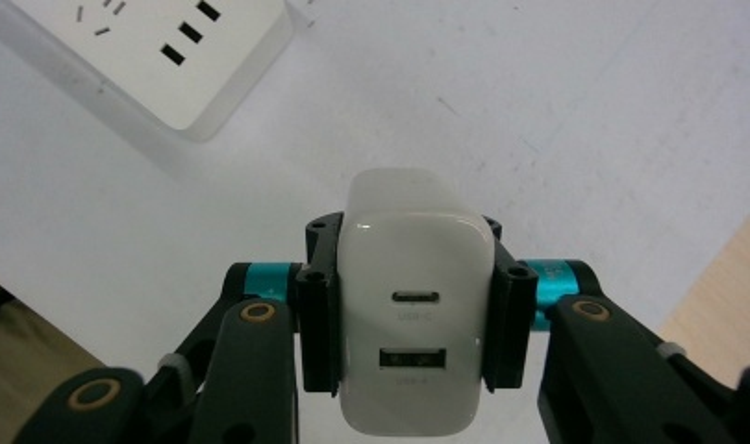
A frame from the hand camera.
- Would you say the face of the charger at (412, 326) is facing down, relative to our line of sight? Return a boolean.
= true
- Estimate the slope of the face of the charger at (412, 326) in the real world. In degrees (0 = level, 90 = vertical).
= 14 degrees
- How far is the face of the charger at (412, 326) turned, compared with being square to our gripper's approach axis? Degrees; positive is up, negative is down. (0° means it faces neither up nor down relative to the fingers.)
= 3
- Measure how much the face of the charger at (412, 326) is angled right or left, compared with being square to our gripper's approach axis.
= 1 degree left
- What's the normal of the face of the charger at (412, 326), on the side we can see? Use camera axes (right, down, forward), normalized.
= [0.04, 0.26, -0.96]
